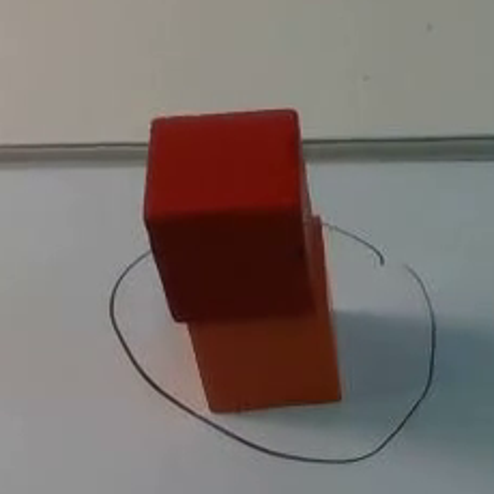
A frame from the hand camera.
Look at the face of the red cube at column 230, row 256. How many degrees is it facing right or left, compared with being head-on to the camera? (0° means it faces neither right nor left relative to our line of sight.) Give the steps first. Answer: Normal (right, down, forward): (0.01, 0.69, -0.72)
Result: 0°.
